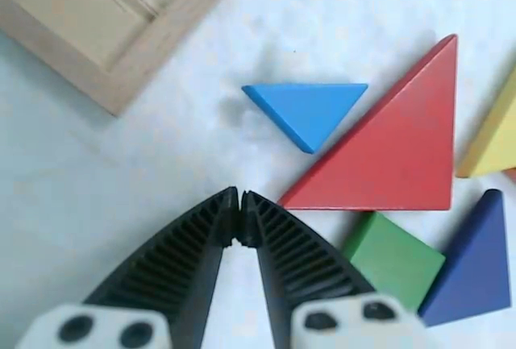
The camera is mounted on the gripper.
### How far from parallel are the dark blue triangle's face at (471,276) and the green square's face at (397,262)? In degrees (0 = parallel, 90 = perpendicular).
1 deg

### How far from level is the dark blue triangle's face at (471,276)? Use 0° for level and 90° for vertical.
2 deg

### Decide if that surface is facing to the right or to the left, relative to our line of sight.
Right

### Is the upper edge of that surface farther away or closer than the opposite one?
Closer

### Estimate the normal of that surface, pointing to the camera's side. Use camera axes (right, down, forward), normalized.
[0.19, 0.08, -0.98]

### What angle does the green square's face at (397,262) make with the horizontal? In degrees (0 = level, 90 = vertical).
2 deg

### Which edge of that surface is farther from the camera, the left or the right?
Right

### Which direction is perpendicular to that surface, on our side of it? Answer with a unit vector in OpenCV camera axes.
[0.18, 0.09, -0.98]

